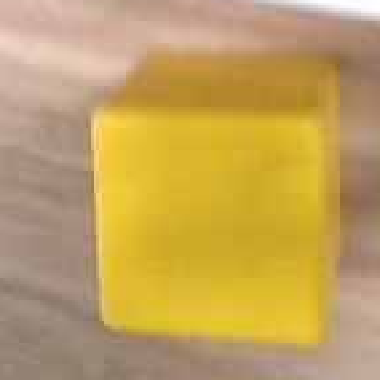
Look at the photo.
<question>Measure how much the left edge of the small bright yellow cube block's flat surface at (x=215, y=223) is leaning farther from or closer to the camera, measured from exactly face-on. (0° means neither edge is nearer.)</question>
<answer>farther by 10°</answer>
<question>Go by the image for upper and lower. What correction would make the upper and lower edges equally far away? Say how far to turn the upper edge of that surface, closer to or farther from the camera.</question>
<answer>turn it farther from the camera by 28°</answer>
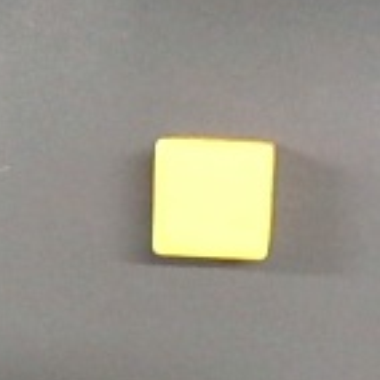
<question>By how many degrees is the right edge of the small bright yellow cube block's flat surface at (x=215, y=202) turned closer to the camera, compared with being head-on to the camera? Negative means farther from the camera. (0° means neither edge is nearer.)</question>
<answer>1</answer>
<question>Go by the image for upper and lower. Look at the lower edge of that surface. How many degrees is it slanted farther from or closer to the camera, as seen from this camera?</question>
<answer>farther by 1°</answer>
